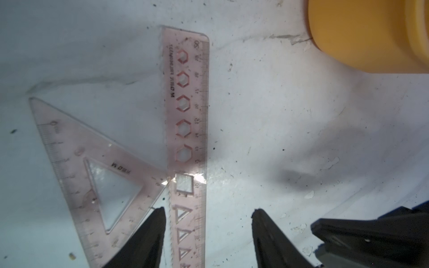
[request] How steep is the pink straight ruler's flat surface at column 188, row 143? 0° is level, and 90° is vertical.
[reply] 0°.
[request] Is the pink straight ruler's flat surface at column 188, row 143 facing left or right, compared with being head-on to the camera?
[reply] Right.
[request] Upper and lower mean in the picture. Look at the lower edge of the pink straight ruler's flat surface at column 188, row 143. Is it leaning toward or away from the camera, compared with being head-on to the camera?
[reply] Away from the camera.
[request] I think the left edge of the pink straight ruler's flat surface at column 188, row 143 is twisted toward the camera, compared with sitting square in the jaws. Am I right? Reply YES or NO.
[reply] YES
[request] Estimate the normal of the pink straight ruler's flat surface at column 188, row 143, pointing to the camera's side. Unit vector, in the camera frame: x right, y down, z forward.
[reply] [0.39, 0.24, -0.89]
